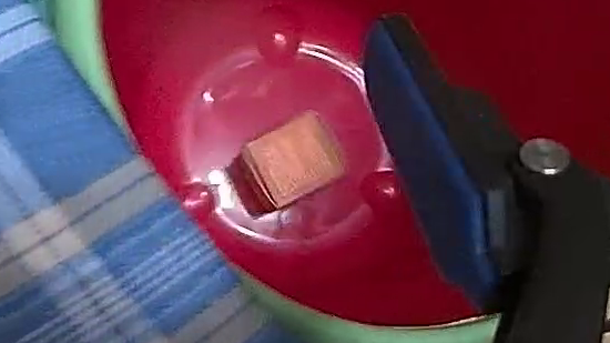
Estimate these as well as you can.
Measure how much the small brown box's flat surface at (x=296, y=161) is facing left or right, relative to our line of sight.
Right by 2 deg.
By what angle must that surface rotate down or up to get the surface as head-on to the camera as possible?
Turn it down by 15 deg.
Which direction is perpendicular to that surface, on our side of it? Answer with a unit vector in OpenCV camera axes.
[0.05, -0.24, -0.97]
